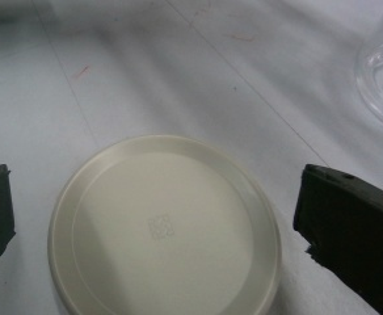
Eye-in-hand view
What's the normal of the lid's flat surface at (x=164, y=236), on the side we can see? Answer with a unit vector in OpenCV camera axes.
x=0.11, y=-0.54, z=-0.83
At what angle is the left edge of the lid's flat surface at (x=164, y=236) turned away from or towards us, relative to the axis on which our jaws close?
Away by 5 degrees
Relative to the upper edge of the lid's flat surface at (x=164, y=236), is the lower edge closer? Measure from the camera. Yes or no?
Yes
